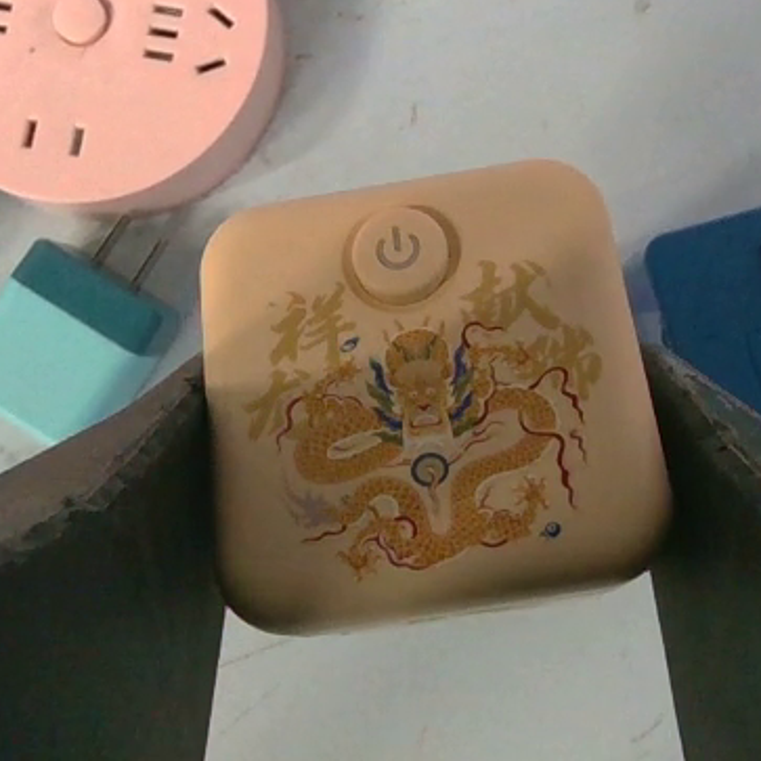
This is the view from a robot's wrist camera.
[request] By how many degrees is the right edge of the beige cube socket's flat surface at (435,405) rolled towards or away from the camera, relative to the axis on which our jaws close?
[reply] 3 degrees towards
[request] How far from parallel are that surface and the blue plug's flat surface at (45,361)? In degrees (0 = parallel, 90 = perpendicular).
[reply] 18 degrees
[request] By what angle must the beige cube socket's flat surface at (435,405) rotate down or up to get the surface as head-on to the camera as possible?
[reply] Turn it 12 degrees down
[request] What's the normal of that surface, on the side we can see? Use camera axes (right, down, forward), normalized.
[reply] x=-0.13, y=-0.24, z=-0.96
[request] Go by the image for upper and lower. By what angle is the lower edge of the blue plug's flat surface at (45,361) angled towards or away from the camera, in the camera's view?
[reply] 2 degrees away
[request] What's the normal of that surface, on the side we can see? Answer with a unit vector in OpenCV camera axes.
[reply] x=-0.06, y=0.06, z=-1.00
